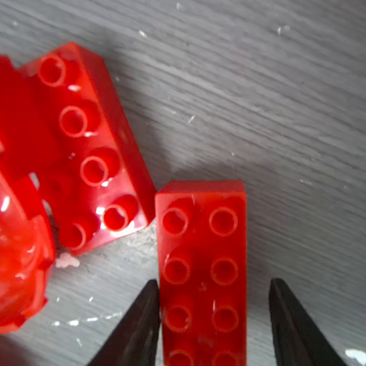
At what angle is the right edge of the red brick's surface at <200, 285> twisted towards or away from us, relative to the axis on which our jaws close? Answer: 2 degrees towards us
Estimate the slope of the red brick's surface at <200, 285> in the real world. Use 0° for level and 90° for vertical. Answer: 3 degrees
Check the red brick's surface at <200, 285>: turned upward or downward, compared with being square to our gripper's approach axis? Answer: Upward
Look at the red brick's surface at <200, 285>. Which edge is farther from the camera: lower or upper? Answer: The lower edge
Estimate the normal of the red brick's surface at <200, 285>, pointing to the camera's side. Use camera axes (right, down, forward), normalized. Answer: (-0.19, 0.19, -0.96)
